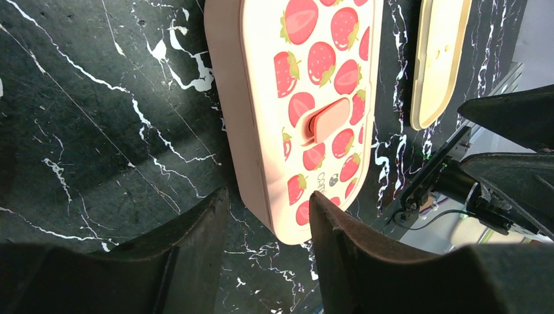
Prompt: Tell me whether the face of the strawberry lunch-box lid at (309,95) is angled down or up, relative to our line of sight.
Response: down

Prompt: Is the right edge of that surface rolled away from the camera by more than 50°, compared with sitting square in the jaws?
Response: no

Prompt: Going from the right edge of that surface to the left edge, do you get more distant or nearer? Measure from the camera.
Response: nearer

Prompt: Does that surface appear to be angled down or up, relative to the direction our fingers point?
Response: up

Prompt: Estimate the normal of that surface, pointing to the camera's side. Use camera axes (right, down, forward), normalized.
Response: (0.64, 0.38, -0.67)

